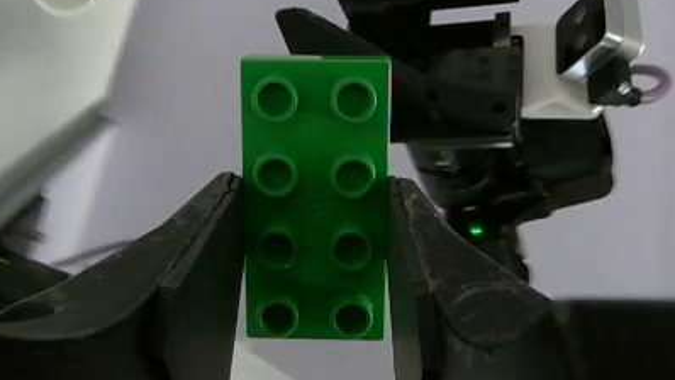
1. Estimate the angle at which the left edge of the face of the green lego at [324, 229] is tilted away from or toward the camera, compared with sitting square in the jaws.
Toward the camera by 2 deg
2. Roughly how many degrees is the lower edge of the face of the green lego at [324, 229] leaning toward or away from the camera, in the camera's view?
Away from the camera by 20 deg
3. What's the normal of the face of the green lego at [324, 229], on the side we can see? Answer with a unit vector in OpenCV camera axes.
x=0.01, y=0.28, z=-0.96
